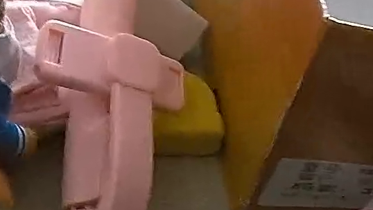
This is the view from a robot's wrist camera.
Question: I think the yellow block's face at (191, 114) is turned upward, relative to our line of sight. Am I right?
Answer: yes

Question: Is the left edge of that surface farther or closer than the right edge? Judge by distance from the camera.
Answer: closer

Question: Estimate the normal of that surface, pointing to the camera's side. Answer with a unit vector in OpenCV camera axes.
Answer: x=0.31, y=-0.62, z=-0.72

